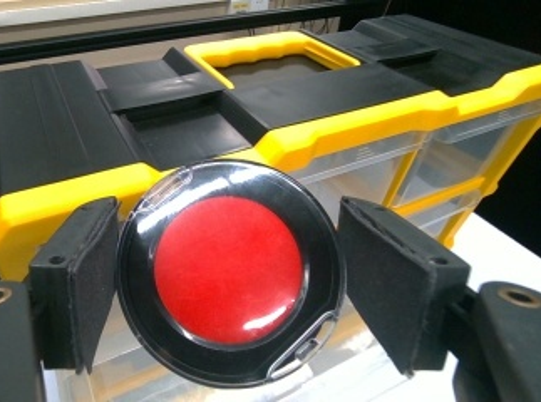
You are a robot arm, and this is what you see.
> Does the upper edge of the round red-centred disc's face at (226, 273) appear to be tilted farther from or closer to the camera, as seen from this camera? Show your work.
Normal (right, down, forward): [0.22, -0.33, -0.92]
Result: Farther
